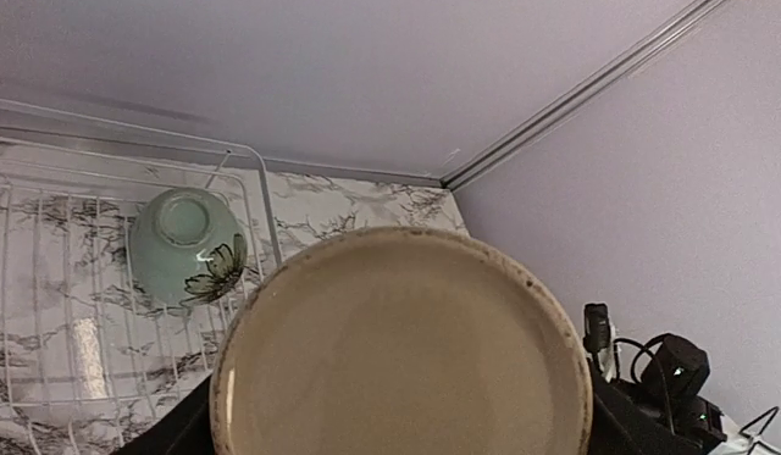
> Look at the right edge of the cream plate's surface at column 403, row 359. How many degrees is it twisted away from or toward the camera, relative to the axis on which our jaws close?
6° away from the camera
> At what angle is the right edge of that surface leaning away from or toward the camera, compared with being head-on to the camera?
6° away from the camera
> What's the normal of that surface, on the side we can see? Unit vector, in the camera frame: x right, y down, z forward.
(0.07, -0.25, -0.97)
